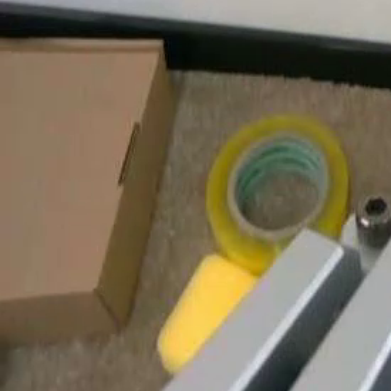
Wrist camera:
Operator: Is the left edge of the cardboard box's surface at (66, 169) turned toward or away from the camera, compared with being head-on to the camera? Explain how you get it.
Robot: Normal (right, down, forward): x=-0.20, y=-0.53, z=-0.83
Result: Away from the camera.
